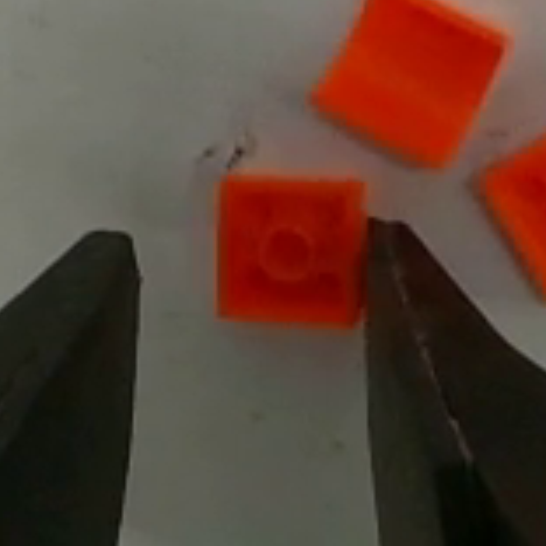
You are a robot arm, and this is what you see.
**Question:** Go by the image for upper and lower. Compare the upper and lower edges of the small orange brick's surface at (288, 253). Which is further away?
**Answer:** lower

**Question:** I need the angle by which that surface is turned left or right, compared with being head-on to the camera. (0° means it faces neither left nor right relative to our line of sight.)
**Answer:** 13° left

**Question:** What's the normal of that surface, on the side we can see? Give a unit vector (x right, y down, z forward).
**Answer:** [-0.23, 0.18, -0.96]

